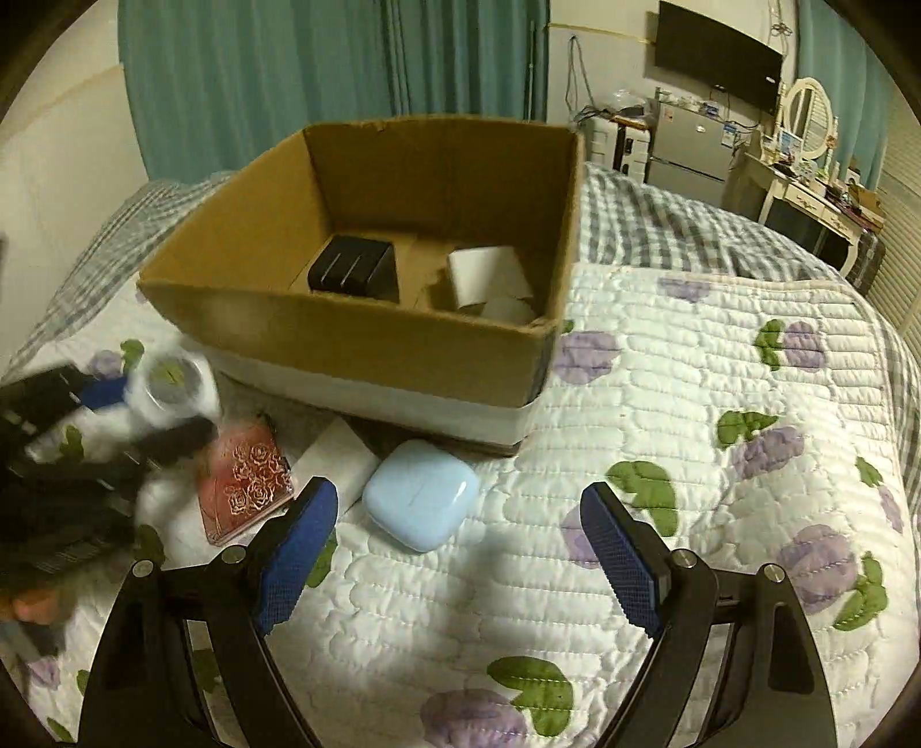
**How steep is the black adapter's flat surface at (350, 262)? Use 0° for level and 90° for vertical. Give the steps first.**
Normal (right, down, forward): [0.04, -0.53, -0.85]
Up: [-0.10, -0.61, -0.79]
Result: 10 degrees

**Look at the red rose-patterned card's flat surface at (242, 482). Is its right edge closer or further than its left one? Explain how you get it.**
Normal (right, down, forward): [-0.10, -0.60, -0.79]
Result: Closer

